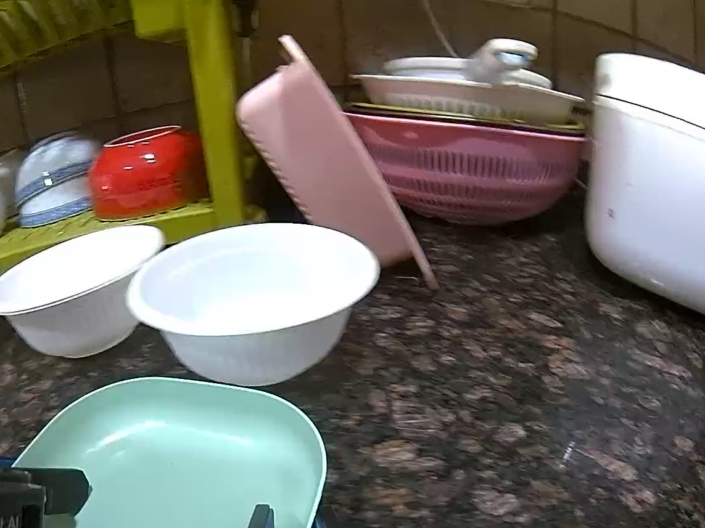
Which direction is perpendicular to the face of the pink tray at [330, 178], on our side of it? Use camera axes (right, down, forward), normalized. x=-0.04, y=0.51, z=-0.86
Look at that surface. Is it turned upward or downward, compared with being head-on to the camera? Downward
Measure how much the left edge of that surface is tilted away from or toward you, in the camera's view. Away from me by 4°
